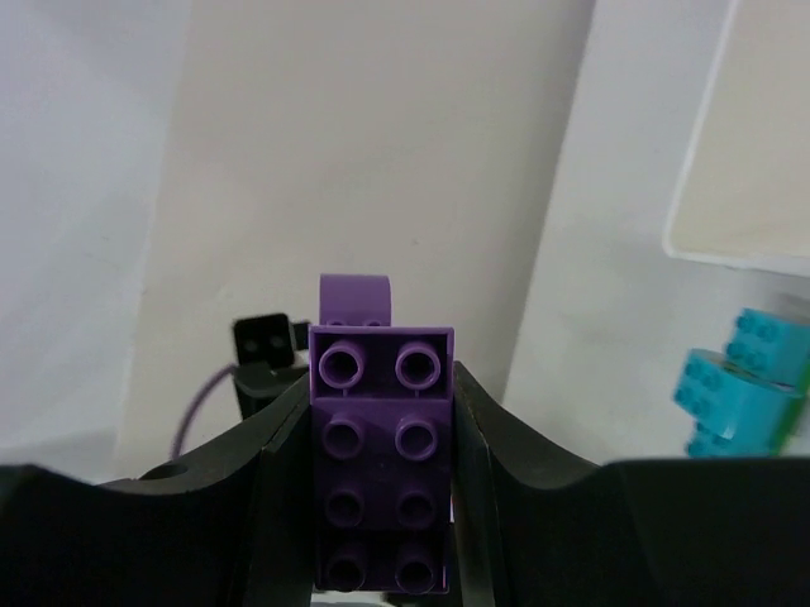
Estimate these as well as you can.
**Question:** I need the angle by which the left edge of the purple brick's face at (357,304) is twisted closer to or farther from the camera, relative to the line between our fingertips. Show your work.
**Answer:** Normal (right, down, forward): x=-0.03, y=-0.30, z=-0.95
Line between the fingertips: x=1.00, y=-0.01, z=-0.01
Result: farther from the camera by 1°

